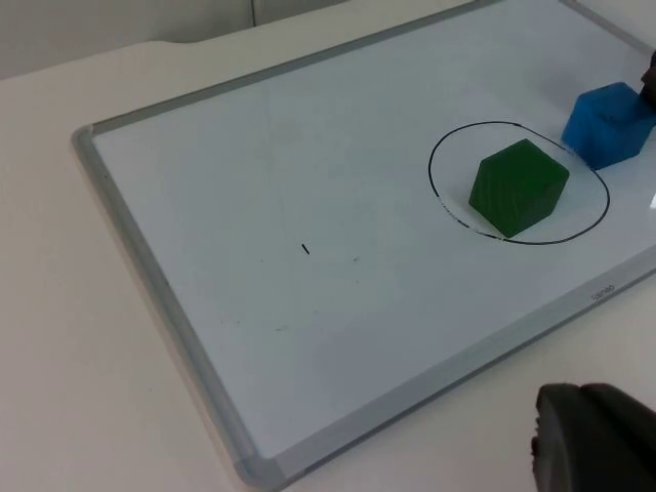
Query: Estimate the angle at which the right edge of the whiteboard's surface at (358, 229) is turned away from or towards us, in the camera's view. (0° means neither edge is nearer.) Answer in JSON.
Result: {"direction": "away", "degrees": 3}
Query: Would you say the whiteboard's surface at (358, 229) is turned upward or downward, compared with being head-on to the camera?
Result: up
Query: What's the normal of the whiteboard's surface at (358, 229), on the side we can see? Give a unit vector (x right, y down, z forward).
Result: [0.00, -0.66, -0.75]
